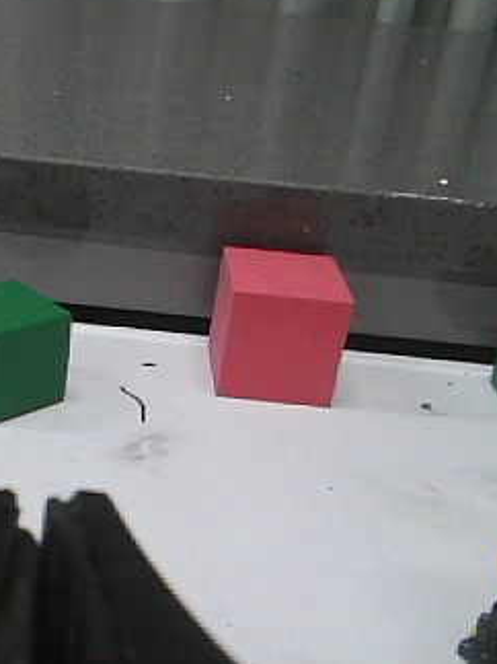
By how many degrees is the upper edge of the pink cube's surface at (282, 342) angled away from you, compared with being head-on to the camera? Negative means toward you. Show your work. Normal (right, down, forward): (0.09, 0.46, -0.89)
Result: -28
